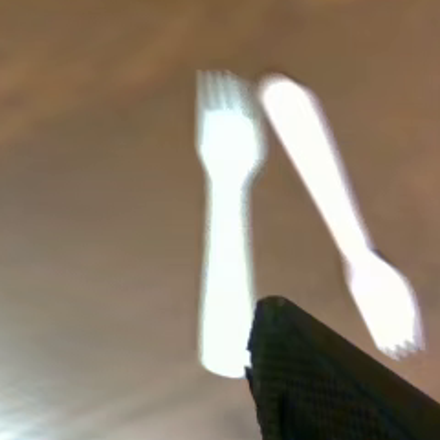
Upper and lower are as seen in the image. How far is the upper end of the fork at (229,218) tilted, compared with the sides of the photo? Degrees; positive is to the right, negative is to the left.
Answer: 2
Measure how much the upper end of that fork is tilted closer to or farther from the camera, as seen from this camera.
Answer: 5 degrees closer to the camera
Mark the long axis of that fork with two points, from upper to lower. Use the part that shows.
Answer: (233,72) and (225,375)
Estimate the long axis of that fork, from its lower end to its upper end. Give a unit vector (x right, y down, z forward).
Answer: x=0.05, y=-1.00, z=-0.08
